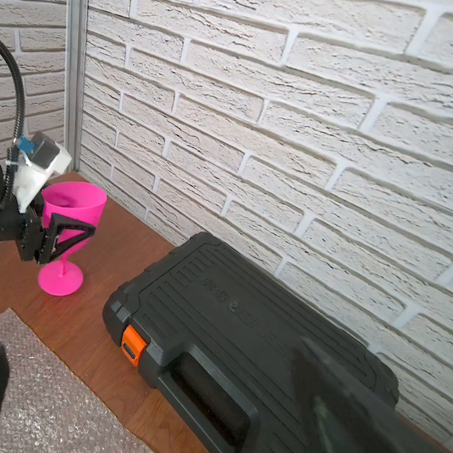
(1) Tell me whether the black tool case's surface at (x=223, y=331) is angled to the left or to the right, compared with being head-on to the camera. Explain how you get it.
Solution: Normal (right, down, forward): x=0.32, y=-0.77, z=-0.56
Result: Right
